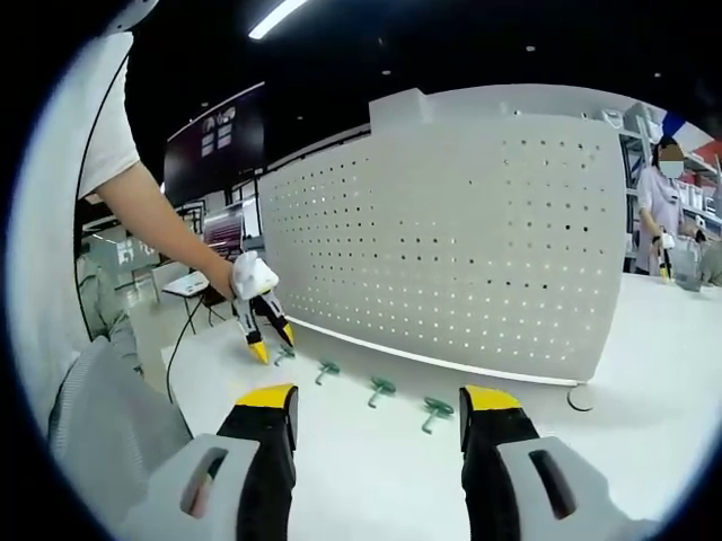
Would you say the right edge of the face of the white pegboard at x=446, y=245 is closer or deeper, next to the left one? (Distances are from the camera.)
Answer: closer
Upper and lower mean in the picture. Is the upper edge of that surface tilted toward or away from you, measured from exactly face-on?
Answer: toward
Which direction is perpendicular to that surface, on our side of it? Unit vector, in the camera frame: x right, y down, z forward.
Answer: x=-0.60, y=0.25, z=-0.76
